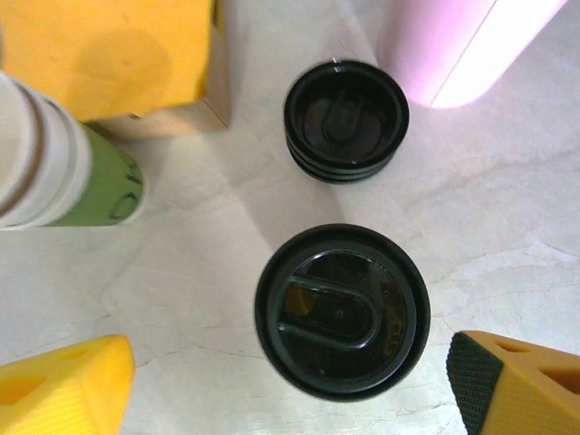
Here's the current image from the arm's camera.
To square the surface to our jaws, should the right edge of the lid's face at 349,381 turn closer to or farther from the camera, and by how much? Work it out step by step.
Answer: Normal (right, down, forward): (-0.09, -0.11, -0.99)
Line between the fingertips: (1.00, -0.01, 0.00)
Result: turn it farther from the camera by 5°
